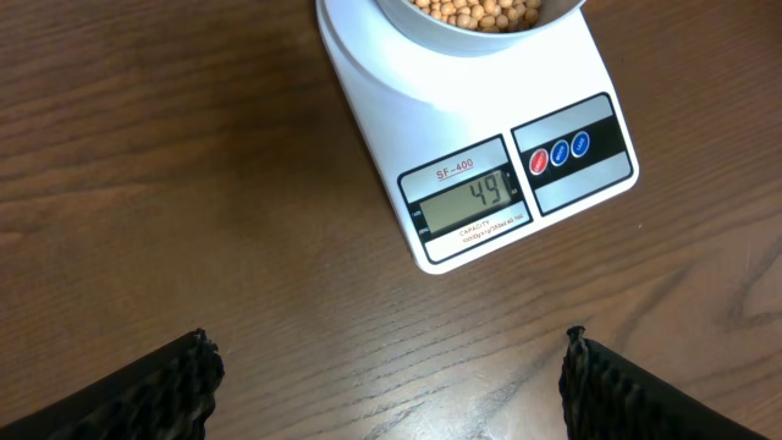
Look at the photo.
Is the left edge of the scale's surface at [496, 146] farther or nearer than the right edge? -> Nearer
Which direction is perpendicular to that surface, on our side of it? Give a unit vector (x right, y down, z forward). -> [0.15, 0.03, -0.99]
